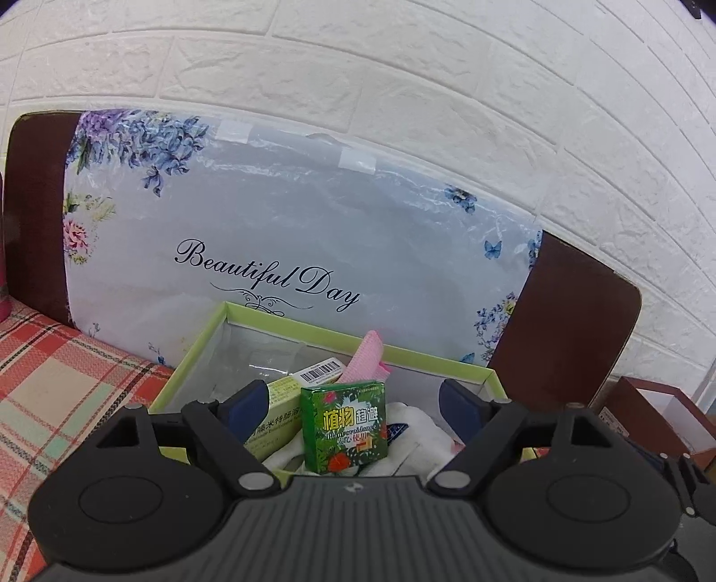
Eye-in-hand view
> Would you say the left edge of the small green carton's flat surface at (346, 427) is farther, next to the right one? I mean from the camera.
No.
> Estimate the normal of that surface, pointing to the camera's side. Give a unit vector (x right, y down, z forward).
(0.53, -0.14, -0.84)
